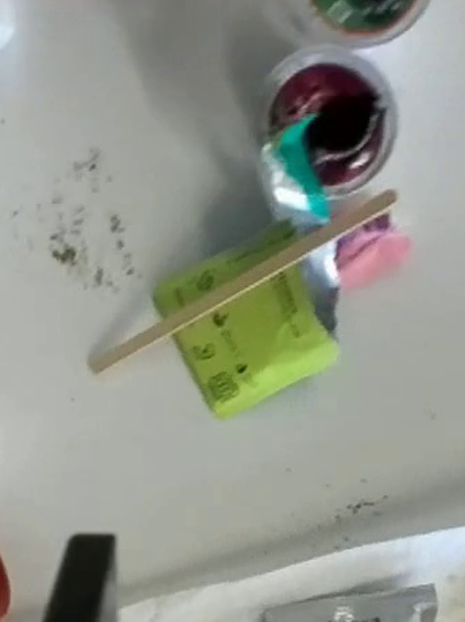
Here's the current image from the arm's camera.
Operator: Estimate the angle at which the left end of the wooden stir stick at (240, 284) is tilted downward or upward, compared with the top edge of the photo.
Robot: Down by 30 degrees.
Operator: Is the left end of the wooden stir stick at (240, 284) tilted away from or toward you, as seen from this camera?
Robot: Away.
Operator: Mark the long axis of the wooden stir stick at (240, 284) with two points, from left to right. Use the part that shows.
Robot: (91, 370) and (396, 193)
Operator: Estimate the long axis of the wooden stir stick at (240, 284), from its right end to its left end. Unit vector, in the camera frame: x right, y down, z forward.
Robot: (-0.83, 0.46, 0.31)
